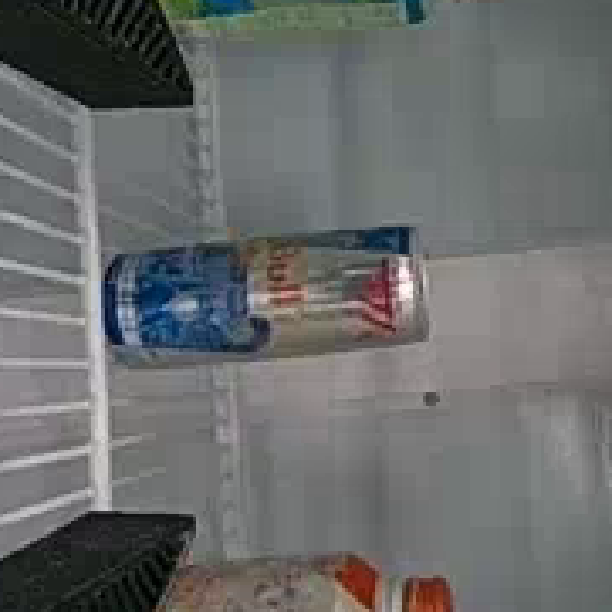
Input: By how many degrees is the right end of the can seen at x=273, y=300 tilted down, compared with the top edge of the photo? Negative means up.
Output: -6
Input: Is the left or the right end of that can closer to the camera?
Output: right
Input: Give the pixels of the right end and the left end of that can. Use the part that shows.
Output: x=426, y=285 and x=104, y=317
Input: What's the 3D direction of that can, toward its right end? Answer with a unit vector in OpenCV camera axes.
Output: [0.97, -0.10, -0.23]
